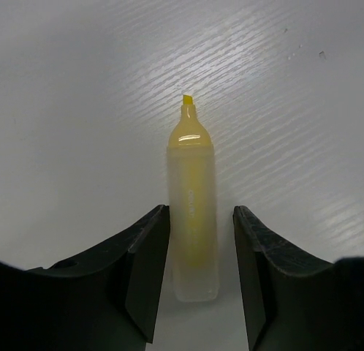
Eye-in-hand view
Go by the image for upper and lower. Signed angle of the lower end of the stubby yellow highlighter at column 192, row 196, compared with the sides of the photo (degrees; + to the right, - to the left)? 3
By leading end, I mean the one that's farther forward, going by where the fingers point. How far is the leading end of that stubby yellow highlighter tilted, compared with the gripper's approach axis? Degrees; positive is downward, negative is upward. -42
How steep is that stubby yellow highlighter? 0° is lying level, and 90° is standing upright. 0°
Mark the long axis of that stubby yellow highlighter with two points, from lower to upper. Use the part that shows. column 197, row 301 and column 187, row 95
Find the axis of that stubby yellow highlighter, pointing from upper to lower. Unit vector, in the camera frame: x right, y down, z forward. [0.05, 1.00, 0.03]
